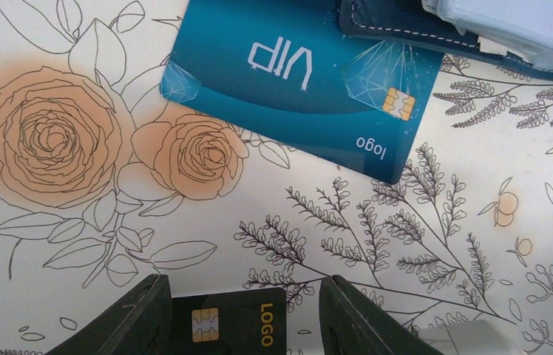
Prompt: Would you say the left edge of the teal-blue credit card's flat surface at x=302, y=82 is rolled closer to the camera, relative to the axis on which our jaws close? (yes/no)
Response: yes

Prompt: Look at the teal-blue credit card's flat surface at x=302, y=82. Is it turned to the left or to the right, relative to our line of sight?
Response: to the right

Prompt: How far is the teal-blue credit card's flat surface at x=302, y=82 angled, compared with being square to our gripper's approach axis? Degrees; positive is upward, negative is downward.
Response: 19

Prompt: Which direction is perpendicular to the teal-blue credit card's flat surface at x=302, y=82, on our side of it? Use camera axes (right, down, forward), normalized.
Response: (0.30, 0.09, -0.95)

